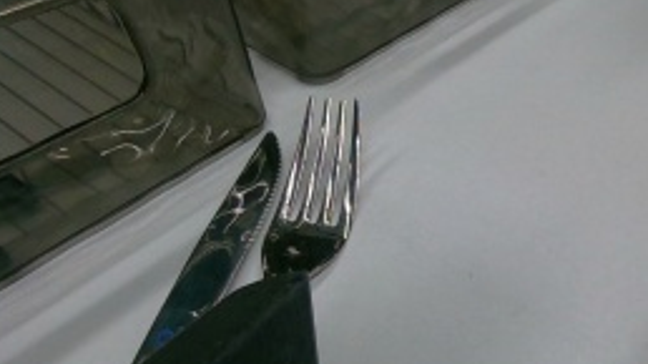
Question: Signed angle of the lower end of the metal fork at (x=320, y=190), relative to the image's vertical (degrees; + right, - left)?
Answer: -15

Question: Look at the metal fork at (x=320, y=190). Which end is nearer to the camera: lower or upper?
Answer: Lower

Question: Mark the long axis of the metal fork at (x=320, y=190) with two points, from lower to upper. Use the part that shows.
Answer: (x=296, y=282) and (x=345, y=97)

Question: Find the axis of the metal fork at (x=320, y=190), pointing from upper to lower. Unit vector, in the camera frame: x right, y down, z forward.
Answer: x=-0.19, y=0.69, z=-0.70

